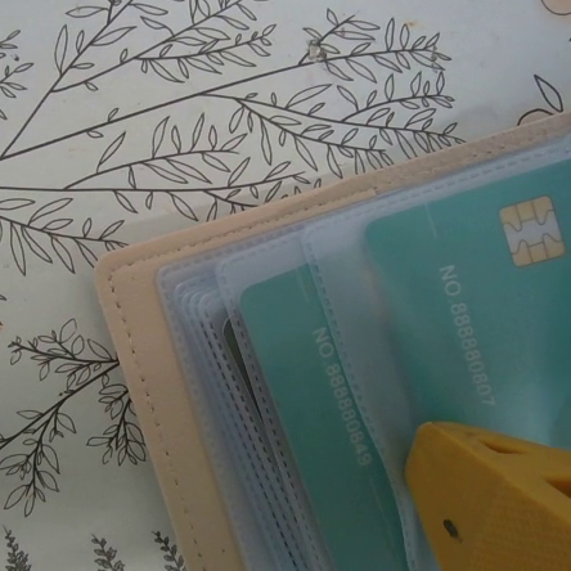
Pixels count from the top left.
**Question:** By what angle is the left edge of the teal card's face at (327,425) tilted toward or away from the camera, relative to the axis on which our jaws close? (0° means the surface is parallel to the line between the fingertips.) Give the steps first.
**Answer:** Normal (right, down, forward): (0.27, 0.10, -0.96)
Line between the fingertips: (0.97, -0.03, 0.23)
Result: Toward by 3°

